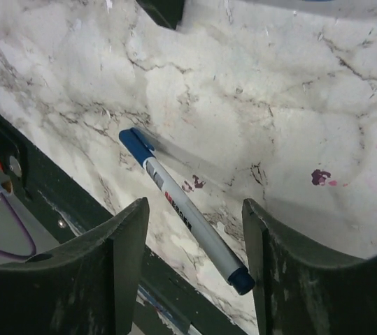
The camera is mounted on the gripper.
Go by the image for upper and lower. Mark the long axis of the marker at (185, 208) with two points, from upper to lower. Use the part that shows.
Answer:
(123, 129) and (251, 290)
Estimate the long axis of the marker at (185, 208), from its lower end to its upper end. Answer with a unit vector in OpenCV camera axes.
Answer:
(-0.52, -0.56, 0.64)
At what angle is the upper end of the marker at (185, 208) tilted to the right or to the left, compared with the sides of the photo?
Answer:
to the left by 39°
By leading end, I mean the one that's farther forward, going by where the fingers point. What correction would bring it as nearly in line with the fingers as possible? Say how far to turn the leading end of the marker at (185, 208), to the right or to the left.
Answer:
turn it to the right by 34°
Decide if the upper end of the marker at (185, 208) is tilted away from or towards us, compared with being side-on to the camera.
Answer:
away from us
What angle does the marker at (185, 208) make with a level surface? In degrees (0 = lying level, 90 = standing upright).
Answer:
18°
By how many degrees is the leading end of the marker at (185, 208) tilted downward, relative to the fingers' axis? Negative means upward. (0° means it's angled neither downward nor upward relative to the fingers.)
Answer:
6
